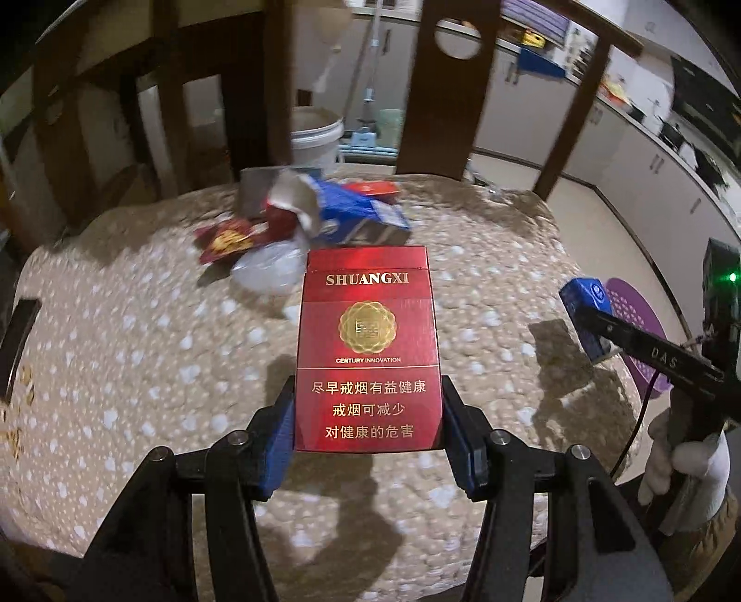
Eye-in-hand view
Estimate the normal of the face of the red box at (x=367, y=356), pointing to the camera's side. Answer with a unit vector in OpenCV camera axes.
(0.00, -0.43, -0.90)

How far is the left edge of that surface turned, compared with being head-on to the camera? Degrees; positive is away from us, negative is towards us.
1

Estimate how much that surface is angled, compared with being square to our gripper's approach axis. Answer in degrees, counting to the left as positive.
1

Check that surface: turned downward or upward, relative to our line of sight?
up

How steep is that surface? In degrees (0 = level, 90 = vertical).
13°

